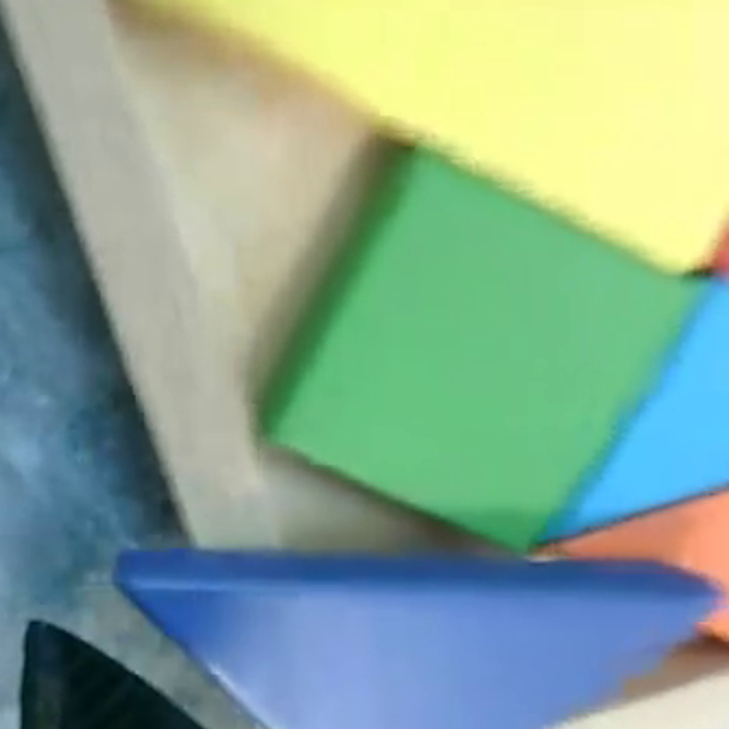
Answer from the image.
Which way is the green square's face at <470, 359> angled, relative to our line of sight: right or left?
right
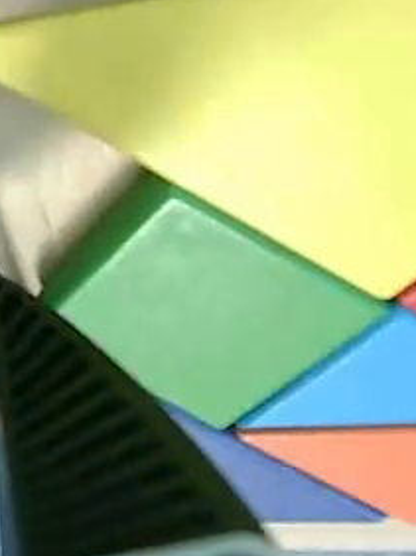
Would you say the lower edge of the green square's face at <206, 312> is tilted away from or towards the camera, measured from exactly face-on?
away from the camera
